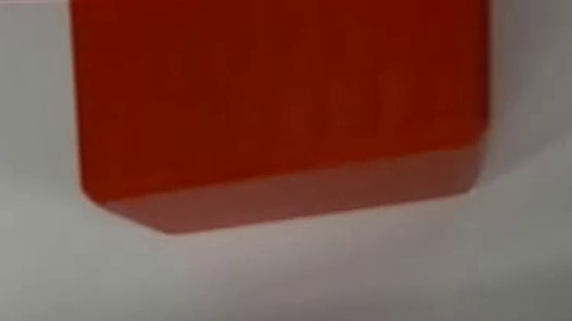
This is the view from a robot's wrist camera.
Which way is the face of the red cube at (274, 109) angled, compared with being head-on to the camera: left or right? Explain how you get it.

Normal (right, down, forward): (-0.15, -0.09, -0.99)
Result: Left.

